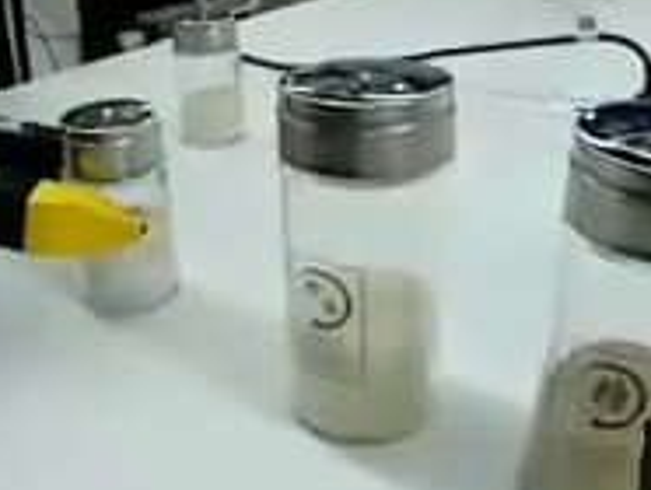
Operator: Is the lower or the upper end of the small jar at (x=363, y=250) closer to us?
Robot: upper
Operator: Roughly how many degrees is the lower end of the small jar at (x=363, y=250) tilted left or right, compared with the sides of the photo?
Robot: 2° left
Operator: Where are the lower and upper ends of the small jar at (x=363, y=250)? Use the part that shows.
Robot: (x=353, y=440) and (x=368, y=60)
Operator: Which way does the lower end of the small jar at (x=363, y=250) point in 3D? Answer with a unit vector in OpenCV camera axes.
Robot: [-0.01, 0.89, 0.45]
